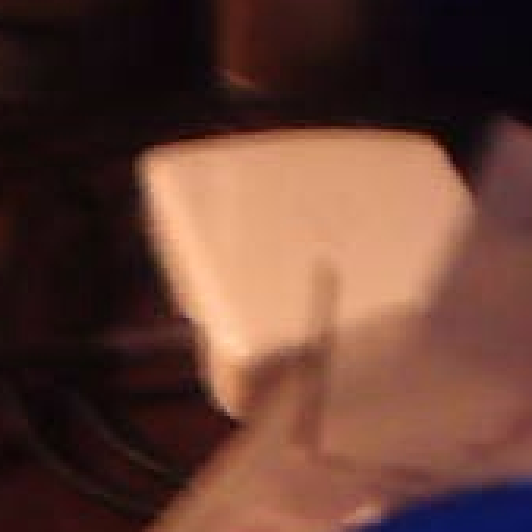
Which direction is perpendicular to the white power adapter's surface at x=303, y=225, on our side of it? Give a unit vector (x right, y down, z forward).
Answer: (0.04, -0.71, -0.70)
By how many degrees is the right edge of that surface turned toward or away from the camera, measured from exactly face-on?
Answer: 5° away
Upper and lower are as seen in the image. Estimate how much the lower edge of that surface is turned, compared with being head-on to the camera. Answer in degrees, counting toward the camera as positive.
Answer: 47
